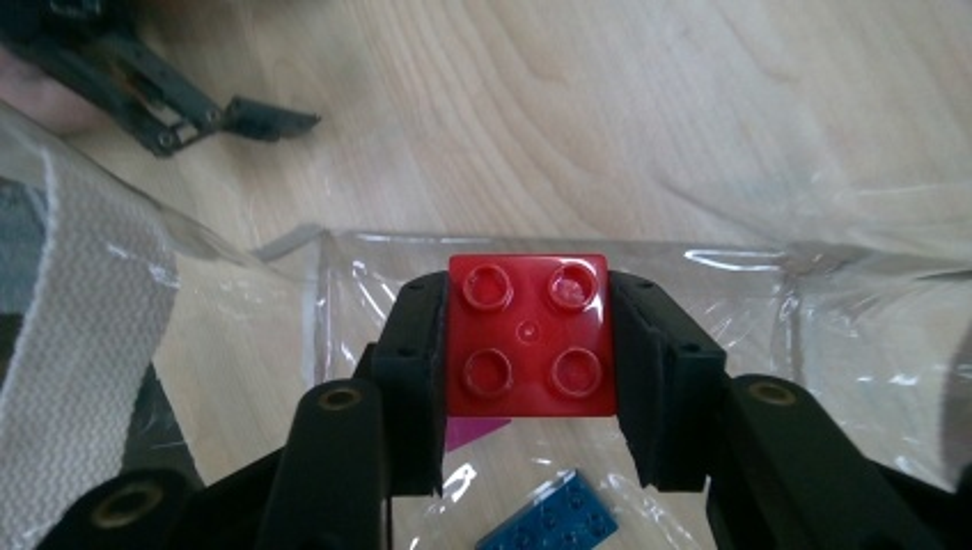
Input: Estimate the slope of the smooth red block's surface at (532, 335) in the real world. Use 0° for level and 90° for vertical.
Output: 11 degrees
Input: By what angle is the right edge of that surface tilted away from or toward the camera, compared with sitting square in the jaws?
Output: Toward by 3 degrees
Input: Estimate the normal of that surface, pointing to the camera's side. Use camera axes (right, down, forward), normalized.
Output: (-0.04, -0.21, -0.98)
